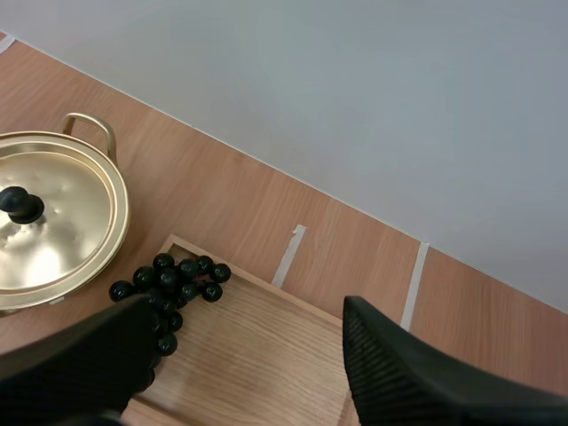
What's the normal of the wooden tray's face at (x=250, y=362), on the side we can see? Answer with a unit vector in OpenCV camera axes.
[0.21, -0.39, -0.90]
